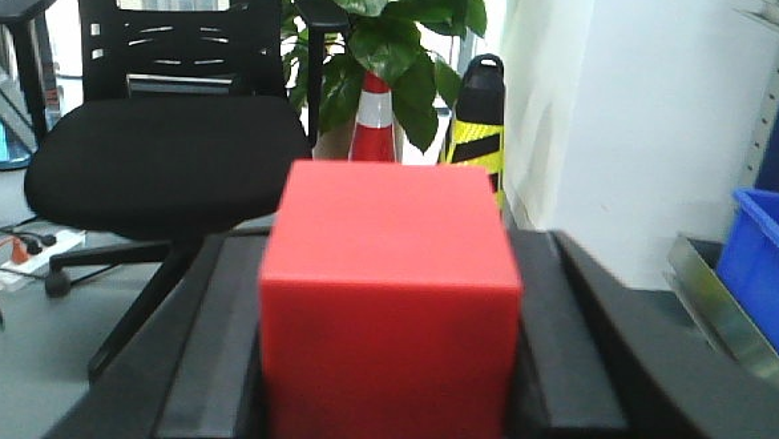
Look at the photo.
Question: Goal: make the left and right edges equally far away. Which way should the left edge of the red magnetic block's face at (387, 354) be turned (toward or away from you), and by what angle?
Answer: Turn it away from me by 1 deg.

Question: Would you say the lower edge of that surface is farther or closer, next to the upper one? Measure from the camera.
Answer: Farther.

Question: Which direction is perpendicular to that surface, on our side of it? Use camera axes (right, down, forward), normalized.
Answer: (0.02, 0.55, -0.83)

